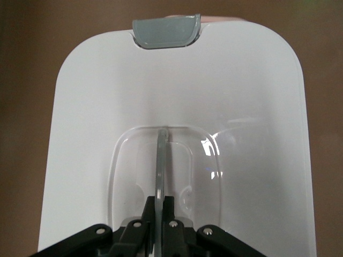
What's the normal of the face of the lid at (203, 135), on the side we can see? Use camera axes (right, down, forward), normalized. (-0.15, -0.14, -0.98)
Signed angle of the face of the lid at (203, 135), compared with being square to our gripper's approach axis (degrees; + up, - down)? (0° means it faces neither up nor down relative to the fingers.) 13
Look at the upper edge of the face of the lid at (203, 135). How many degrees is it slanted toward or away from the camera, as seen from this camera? away from the camera by 6°
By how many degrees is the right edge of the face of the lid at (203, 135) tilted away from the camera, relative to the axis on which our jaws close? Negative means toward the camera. -8
